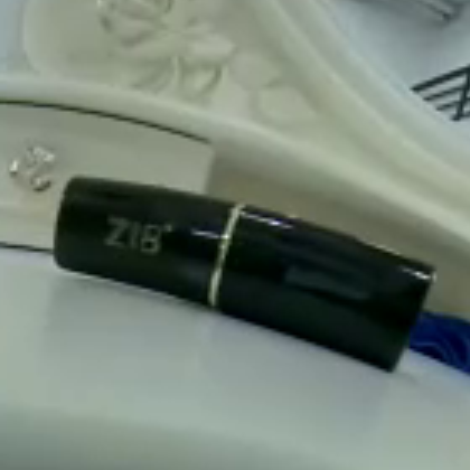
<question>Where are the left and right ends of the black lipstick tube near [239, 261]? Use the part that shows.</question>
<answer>[57, 220] and [413, 324]</answer>
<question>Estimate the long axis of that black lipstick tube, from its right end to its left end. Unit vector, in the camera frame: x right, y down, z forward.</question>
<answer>x=-0.93, y=-0.26, z=0.25</answer>
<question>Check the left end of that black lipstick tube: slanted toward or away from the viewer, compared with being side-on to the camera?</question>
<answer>away from the viewer</answer>
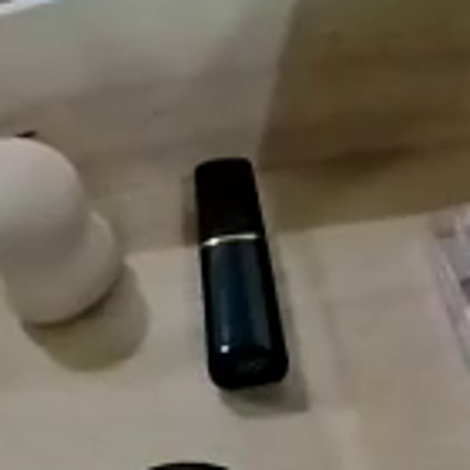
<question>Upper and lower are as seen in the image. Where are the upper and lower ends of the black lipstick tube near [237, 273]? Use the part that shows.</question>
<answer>[219, 158] and [253, 389]</answer>
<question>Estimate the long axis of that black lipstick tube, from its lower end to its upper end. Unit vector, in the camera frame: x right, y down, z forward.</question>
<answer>x=-0.12, y=-0.78, z=0.62</answer>
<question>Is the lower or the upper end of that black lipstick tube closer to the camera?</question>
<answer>the lower end</answer>
